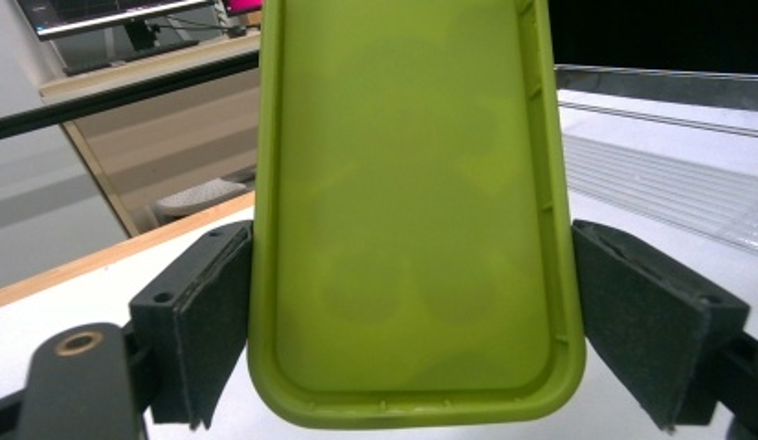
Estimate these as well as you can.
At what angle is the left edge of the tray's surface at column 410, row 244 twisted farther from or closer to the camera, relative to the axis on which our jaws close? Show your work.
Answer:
Normal (right, down, forward): [0.10, -0.30, -0.95]
Line between the fingertips: [1.00, 0.00, 0.02]
Result: 4 degrees closer to the camera.
